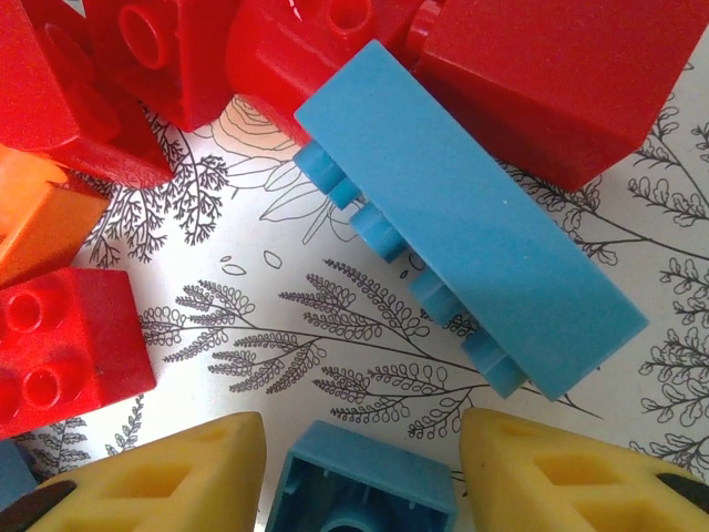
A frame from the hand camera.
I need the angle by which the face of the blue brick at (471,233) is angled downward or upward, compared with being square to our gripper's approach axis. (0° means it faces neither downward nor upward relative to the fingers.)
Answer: upward by 28°
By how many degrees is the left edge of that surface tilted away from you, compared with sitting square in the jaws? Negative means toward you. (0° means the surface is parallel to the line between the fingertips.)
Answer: 9
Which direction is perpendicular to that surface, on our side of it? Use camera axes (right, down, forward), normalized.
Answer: [-0.17, -0.05, -0.98]
